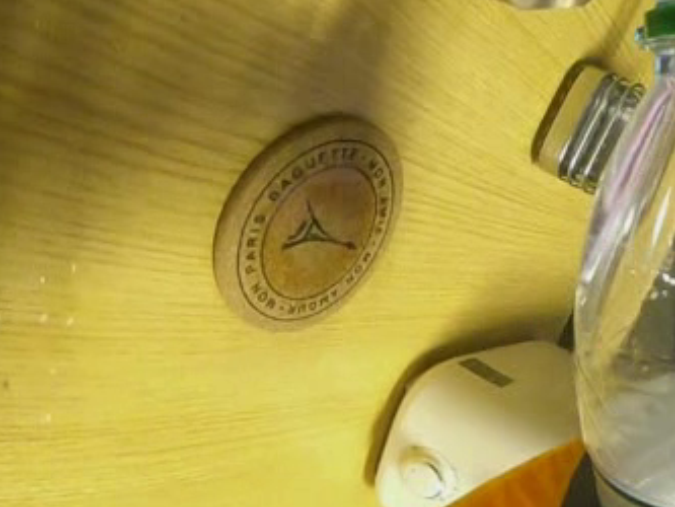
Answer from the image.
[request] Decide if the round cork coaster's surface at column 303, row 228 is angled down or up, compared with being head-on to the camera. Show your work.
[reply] Normal (right, down, forward): [0.68, 0.40, -0.62]
Result: Down
